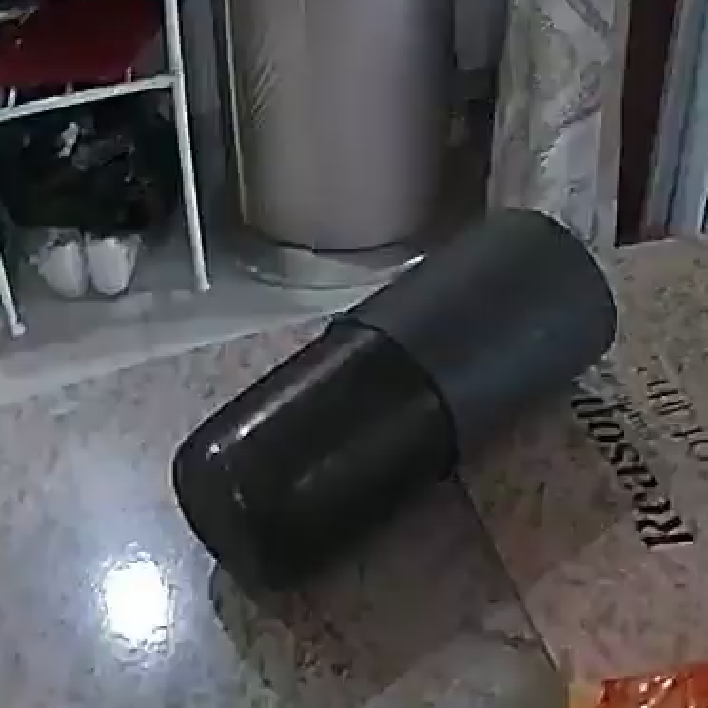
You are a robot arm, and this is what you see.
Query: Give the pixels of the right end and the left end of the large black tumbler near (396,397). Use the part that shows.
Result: (593,252) and (204,550)
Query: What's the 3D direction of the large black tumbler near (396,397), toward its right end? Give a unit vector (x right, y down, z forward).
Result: [0.74, -0.53, 0.42]
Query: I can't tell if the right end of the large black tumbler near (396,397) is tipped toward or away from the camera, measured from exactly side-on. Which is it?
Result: away
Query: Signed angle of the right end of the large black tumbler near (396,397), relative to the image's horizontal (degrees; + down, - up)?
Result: -38
